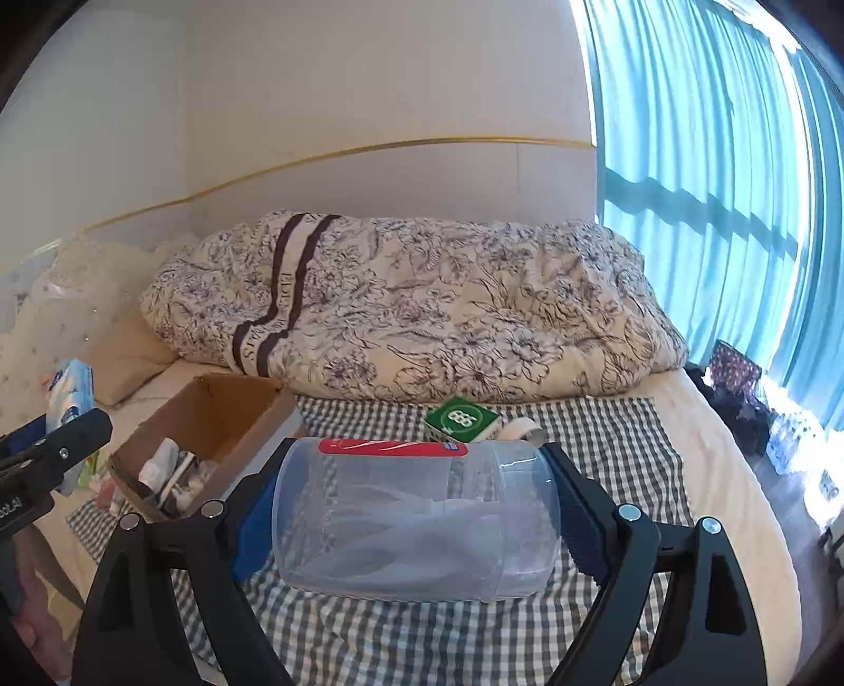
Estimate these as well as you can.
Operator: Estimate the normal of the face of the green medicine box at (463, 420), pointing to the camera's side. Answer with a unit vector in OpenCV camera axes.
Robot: (-0.17, -0.88, -0.44)
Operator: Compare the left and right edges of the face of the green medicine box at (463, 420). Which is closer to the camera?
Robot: Right.
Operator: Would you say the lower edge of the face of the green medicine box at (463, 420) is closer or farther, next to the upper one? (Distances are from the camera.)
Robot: Closer.
